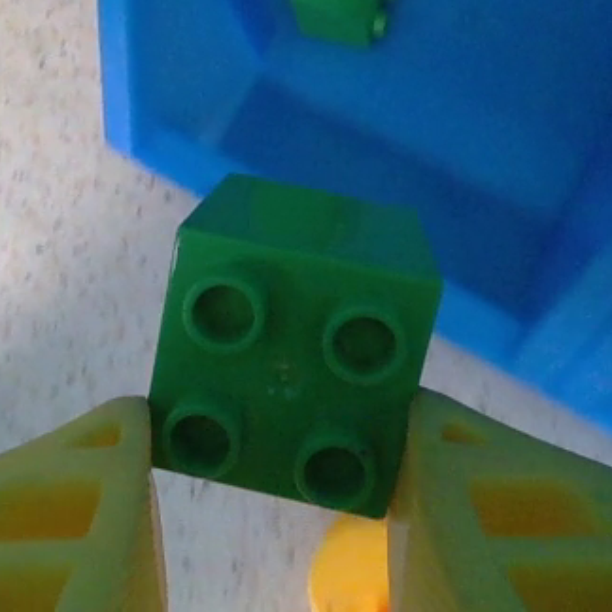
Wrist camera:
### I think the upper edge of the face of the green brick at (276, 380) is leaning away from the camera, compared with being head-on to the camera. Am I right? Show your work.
Normal (right, down, forward): (-0.02, 0.28, -0.96)
Result: No.

